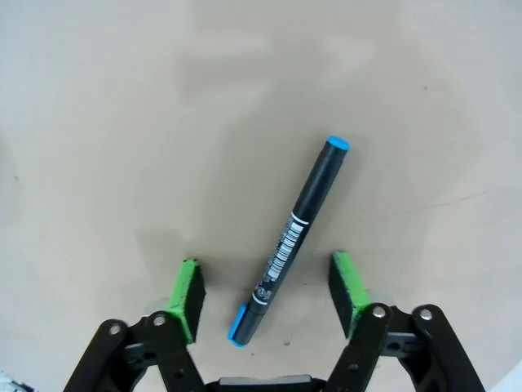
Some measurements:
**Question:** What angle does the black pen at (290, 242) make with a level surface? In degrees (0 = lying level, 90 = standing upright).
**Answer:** 2 degrees.

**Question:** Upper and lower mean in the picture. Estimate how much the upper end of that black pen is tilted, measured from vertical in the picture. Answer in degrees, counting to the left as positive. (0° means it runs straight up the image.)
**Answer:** -27

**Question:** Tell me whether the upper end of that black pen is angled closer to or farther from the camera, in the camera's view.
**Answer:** Closer.

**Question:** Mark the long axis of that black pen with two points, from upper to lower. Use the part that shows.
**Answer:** (340, 138) and (236, 345)

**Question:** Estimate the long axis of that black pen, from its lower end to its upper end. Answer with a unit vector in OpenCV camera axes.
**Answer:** x=0.34, y=-0.85, z=-0.41

